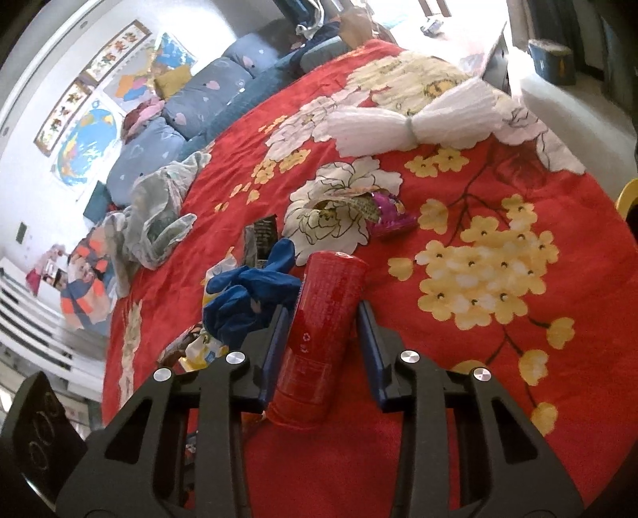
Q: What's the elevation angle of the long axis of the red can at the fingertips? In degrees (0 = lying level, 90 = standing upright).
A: 14 degrees
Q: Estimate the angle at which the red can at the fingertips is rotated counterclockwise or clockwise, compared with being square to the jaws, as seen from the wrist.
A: 14 degrees clockwise
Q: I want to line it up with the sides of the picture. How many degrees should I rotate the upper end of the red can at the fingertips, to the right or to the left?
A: Turn it 14 degrees to the left
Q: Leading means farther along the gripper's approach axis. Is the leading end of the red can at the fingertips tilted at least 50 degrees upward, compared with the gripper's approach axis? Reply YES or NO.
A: YES
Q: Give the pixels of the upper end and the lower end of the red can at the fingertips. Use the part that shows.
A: (339, 251) and (294, 430)
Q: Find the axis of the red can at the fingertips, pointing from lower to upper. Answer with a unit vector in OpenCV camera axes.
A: [0.23, -0.97, 0.11]
